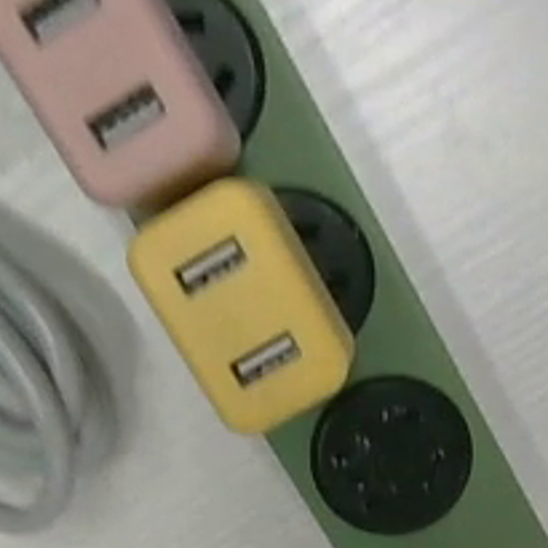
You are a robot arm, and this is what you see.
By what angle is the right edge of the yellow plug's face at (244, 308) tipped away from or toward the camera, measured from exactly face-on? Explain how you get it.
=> Normal (right, down, forward): [-0.08, 0.04, -1.00]
Result: toward the camera by 6 degrees
